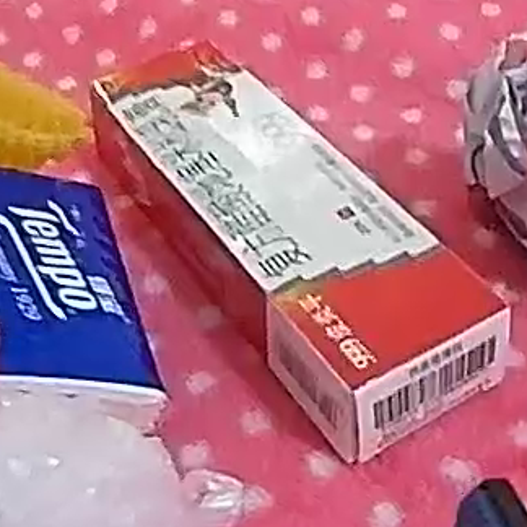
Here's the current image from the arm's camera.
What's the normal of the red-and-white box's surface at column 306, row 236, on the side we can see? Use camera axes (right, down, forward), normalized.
(-0.09, -0.72, -0.69)
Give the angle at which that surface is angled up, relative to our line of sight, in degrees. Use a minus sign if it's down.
48
